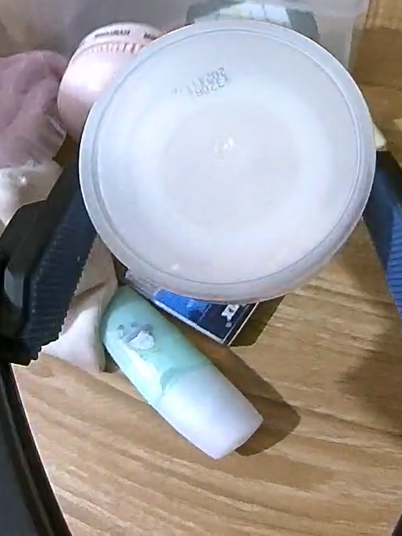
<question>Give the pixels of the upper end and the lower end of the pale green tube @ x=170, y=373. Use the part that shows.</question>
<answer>x=104, y=297 and x=242, y=444</answer>
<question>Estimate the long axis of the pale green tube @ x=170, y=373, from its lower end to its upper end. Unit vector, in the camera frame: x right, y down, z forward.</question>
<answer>[-0.64, -0.64, 0.42]</answer>
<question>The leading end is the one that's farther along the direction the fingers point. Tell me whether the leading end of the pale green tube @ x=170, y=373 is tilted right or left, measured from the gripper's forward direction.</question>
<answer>Left.</answer>
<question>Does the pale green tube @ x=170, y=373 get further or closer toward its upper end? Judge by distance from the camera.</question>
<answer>Further.</answer>
